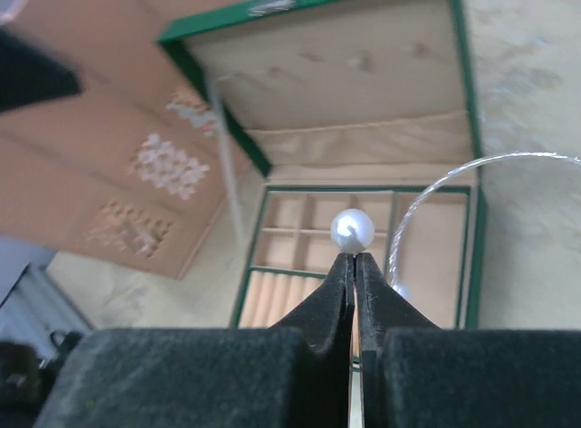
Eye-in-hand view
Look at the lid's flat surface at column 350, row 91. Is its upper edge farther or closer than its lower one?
Closer
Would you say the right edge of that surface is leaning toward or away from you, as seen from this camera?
Toward me
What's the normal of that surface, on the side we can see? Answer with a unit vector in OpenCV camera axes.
(-0.35, 0.79, -0.50)
